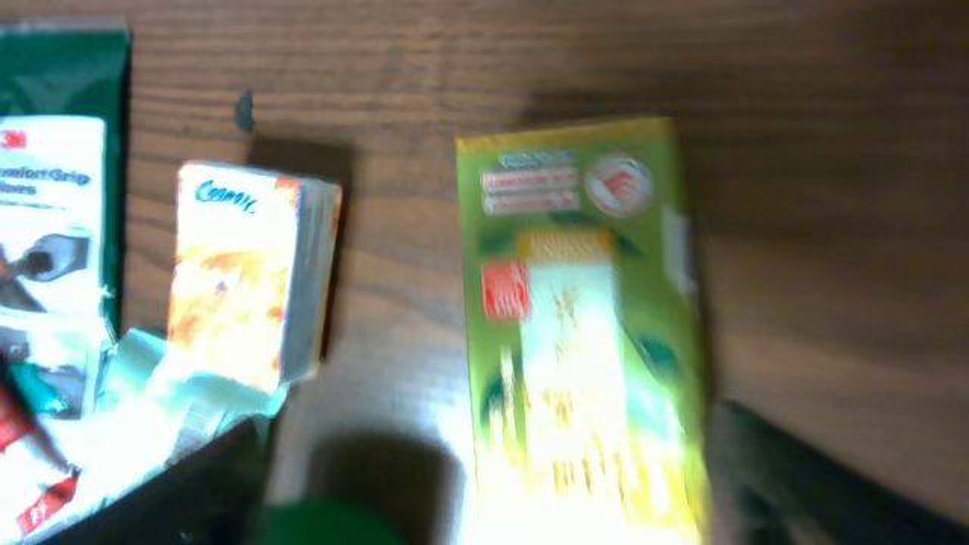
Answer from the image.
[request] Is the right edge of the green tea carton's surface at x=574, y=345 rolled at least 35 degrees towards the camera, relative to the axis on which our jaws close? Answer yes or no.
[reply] No.
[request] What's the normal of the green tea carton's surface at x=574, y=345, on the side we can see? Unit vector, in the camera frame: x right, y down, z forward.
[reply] [-0.25, 0.04, -0.97]
